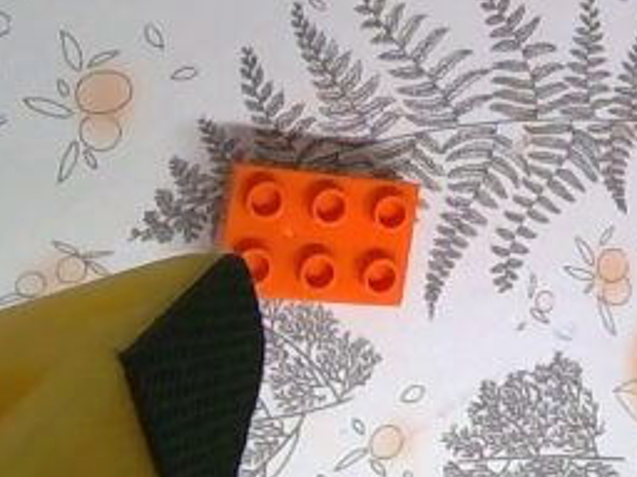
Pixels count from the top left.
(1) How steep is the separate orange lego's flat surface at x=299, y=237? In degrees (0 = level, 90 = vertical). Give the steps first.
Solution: Normal (right, down, forward): x=0.20, y=0.14, z=-0.97
Up: x=0.20, y=0.15, z=-0.97
Result: 1°
